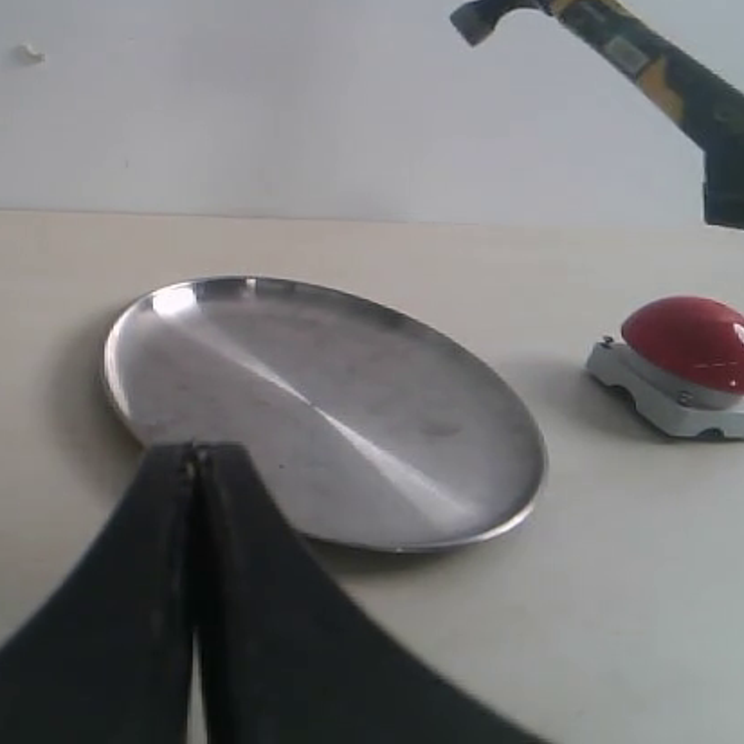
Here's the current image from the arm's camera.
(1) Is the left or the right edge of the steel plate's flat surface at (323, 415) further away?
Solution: right
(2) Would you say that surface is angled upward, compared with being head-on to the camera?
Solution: yes
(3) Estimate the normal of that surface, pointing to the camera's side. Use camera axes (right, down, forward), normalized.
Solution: x=0.25, y=-0.83, z=-0.50
